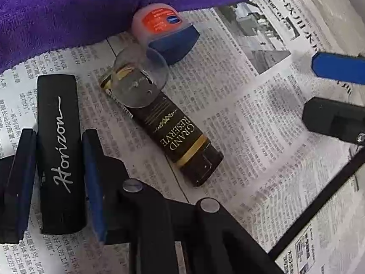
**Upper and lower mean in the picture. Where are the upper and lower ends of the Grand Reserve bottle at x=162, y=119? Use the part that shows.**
x=109, y=63 and x=211, y=176

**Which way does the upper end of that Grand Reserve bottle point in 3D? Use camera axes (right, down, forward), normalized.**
[-0.67, -0.73, -0.10]

